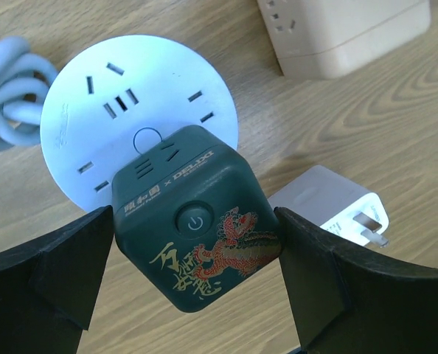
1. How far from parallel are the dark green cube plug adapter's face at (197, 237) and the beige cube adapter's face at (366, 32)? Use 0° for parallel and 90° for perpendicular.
1°
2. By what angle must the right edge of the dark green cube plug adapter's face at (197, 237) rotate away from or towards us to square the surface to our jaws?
turn it 12° towards us
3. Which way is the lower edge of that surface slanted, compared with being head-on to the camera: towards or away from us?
away
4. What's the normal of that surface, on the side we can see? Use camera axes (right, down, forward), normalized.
[0.26, 0.31, -0.91]
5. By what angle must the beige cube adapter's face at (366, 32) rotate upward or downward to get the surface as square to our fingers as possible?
turn it 31° down
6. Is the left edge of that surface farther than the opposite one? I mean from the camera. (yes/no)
no
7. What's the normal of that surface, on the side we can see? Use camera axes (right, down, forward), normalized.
[0.24, 0.32, -0.92]
